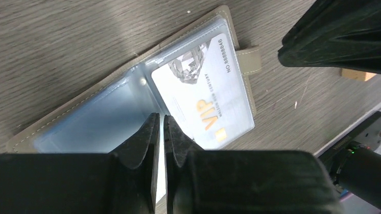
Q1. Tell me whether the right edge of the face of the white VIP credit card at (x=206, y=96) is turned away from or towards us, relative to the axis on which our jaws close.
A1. away

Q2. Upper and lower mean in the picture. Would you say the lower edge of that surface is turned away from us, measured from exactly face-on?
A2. yes

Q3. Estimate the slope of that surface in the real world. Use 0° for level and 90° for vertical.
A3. 4°

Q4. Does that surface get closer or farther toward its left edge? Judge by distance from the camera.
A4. closer

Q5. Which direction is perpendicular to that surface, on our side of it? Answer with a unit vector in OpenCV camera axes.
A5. (0.48, 0.40, -0.78)

